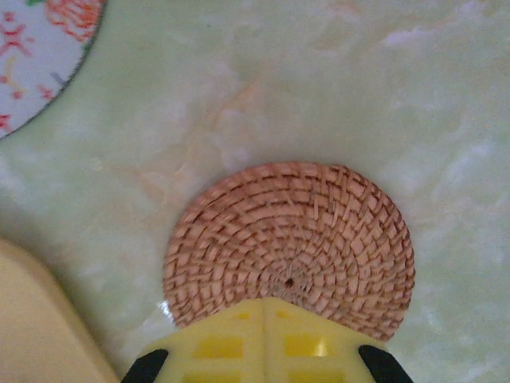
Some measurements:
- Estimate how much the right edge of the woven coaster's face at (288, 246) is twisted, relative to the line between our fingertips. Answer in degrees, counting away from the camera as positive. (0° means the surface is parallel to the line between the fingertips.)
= 0
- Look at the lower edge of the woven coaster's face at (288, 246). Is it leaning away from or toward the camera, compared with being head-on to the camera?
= Away.
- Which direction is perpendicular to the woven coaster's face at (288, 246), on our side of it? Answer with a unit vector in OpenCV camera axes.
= x=0.00, y=0.28, z=-0.96
